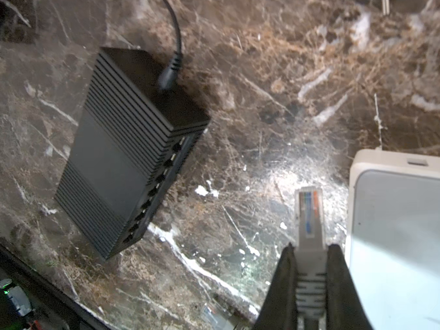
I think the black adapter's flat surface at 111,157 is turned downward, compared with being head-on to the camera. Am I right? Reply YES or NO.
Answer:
YES
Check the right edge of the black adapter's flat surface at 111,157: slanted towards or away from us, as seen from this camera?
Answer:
towards us
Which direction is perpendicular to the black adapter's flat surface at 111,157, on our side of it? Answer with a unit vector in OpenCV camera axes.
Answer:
x=-0.63, y=0.31, z=-0.71
